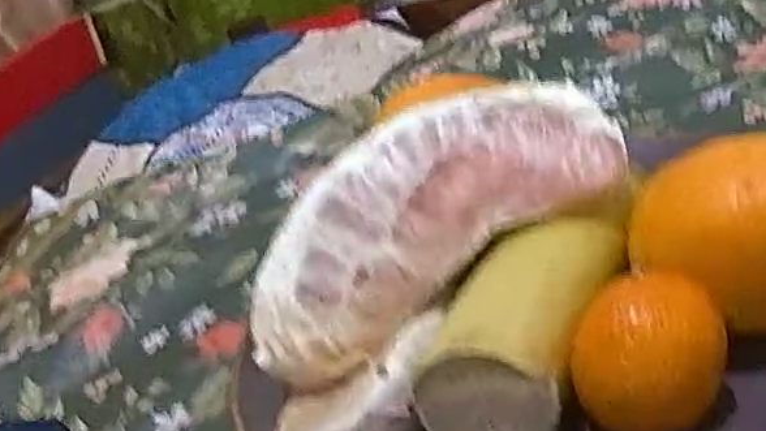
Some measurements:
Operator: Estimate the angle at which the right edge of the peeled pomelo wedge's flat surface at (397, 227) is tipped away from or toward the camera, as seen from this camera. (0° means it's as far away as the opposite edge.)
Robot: toward by 5 deg
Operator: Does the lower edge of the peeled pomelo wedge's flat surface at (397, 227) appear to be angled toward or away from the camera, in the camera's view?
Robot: toward
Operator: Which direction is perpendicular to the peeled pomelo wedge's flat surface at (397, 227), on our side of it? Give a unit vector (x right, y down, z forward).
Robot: (-0.11, -0.38, -0.92)
